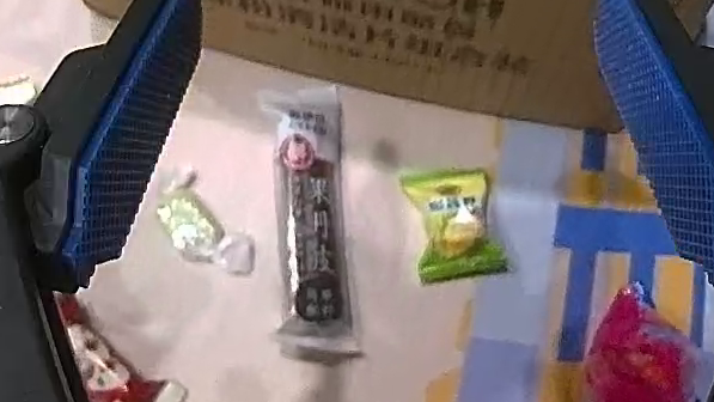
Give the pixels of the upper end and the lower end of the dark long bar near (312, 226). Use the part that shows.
(305, 92) and (321, 358)
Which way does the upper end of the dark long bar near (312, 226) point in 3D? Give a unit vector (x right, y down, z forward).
x=-0.07, y=-0.96, z=0.26
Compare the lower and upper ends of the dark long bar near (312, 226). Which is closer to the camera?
lower
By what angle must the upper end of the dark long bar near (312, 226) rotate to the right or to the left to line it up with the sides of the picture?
turn it 3° right
